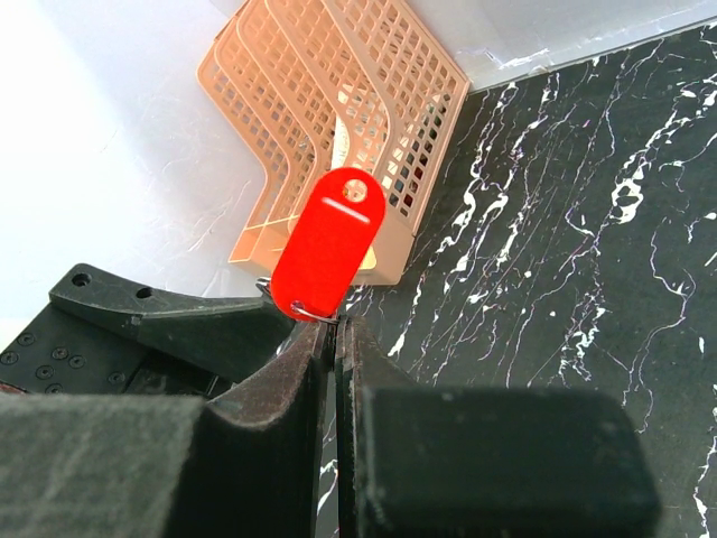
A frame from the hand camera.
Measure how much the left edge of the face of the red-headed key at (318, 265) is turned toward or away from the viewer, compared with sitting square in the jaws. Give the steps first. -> Normal (right, down, forward): x=0.06, y=-0.14, z=-0.99
Line between the fingertips: x=1.00, y=0.00, z=0.03
Result: 2 deg toward
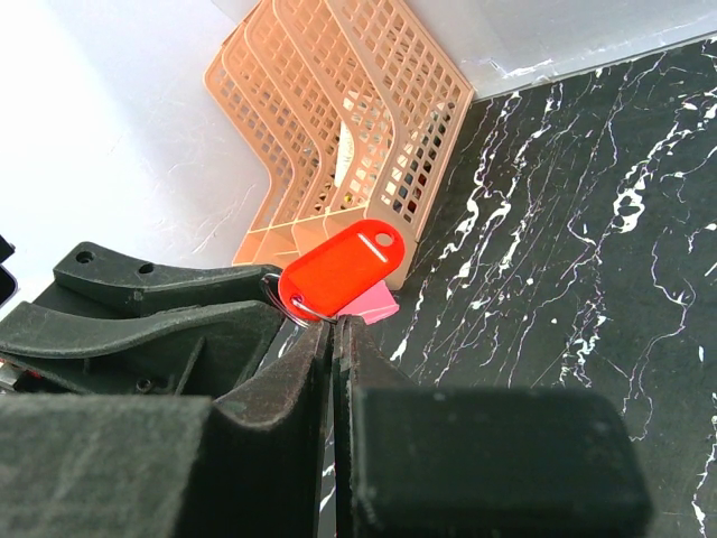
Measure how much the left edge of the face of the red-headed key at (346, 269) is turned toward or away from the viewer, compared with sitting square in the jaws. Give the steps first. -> Normal (right, down, forward): x=0.22, y=-0.39, z=-0.90
Line between the fingertips: x=1.00, y=0.00, z=0.03
Result: 11 deg toward
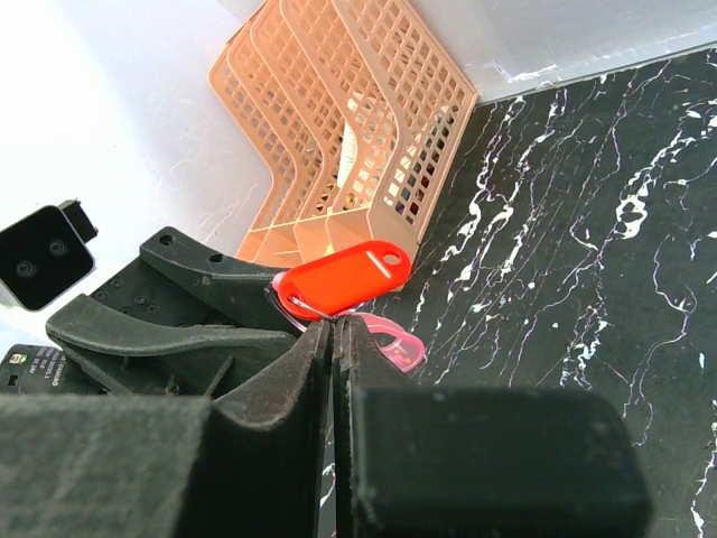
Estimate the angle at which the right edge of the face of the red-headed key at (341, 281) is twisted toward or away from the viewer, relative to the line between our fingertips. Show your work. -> Normal (right, down, forward): x=-0.05, y=-0.38, z=-0.93
Line between the fingertips: x=1.00, y=0.00, z=0.03
Result: 4 deg toward
